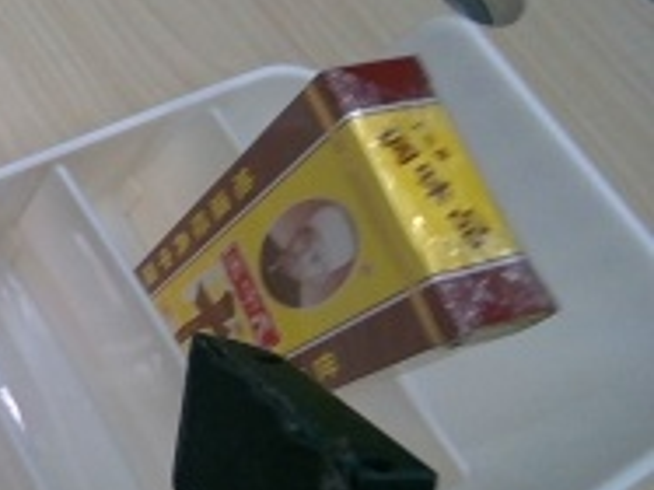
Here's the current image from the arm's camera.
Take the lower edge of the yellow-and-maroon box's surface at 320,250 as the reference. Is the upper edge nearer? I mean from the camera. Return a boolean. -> true
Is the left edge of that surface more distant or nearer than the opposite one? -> more distant
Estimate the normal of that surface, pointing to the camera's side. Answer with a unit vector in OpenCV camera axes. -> x=-0.73, y=0.17, z=-0.66
